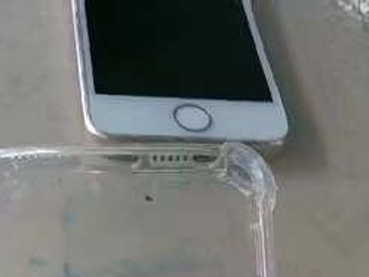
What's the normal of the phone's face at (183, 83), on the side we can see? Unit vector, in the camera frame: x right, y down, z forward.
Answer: [0.15, -0.73, -0.66]
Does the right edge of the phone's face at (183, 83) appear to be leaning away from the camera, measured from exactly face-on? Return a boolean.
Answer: true
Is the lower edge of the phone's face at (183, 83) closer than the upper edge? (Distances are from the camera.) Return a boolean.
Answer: true
